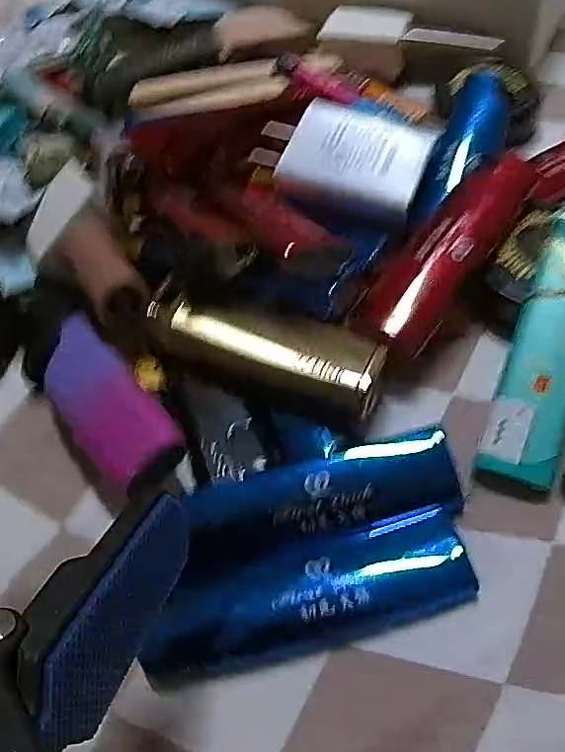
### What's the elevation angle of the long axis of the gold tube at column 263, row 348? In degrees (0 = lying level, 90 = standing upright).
1 deg.

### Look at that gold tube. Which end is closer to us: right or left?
The right end.

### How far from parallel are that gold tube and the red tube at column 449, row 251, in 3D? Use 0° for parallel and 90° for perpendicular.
70 deg.

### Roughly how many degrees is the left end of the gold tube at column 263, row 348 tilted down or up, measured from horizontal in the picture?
Up by 14 deg.

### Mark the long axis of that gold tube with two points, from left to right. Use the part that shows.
column 145, row 317 and column 383, row 377

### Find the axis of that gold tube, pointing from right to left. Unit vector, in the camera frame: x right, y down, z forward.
[-0.93, -0.23, 0.30]

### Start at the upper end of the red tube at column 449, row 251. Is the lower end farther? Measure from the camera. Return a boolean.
False

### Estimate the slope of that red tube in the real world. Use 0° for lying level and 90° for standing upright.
8 deg.

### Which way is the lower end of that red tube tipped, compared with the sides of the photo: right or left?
Left.

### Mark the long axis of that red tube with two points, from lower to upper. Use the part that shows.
column 374, row 344 and column 524, row 159

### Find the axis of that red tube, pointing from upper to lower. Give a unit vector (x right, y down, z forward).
[-0.63, 0.74, -0.23]

